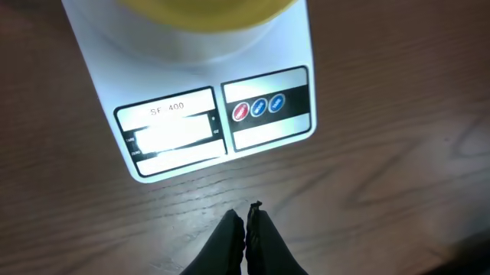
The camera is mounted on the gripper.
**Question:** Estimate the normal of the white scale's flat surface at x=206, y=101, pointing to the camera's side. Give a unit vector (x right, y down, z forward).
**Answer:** [0.27, 0.34, -0.90]

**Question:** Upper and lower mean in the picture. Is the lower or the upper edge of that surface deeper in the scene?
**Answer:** the lower edge

